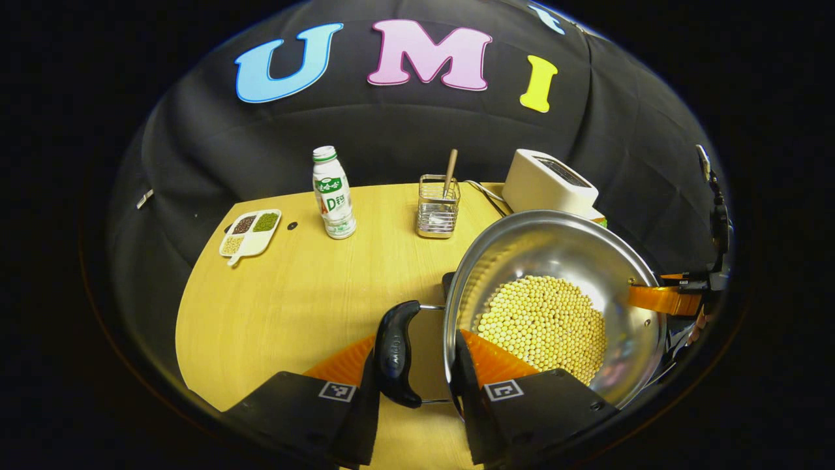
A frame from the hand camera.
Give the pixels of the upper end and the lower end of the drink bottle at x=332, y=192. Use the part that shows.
x=322, y=146 and x=345, y=238

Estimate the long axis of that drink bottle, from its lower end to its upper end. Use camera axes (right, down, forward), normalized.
[-0.01, -0.78, -0.62]

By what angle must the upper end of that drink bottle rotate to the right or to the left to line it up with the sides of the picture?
Turn it 14° right

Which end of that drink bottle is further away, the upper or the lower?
Lower

